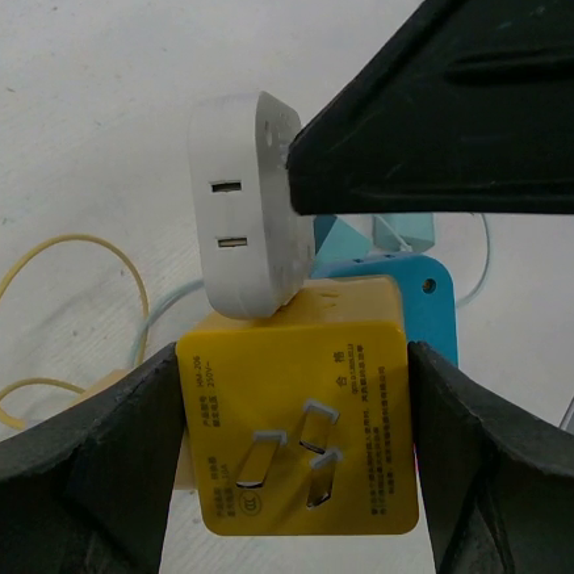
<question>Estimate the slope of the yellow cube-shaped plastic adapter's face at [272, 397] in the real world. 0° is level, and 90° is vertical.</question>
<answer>39 degrees.</answer>
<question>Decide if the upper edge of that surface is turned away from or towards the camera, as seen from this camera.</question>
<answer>Towards.</answer>
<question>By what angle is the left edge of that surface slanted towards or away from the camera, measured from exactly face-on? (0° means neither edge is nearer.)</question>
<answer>12 degrees away.</answer>
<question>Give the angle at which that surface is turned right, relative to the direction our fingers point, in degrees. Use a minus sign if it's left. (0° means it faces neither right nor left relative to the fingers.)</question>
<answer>-8</answer>
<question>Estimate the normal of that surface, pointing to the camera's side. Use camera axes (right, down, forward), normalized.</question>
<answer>x=-0.17, y=0.18, z=-0.97</answer>
